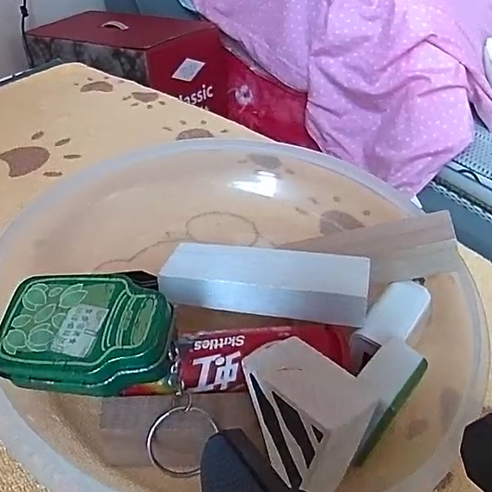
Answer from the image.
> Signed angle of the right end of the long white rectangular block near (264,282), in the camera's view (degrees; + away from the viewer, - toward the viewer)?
-14
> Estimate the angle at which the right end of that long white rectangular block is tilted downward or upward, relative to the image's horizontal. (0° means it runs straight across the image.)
downward by 7°
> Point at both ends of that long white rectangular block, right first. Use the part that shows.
(368,296) and (158,269)
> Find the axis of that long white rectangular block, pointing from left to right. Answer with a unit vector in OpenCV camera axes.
x=0.96, y=0.08, z=-0.27
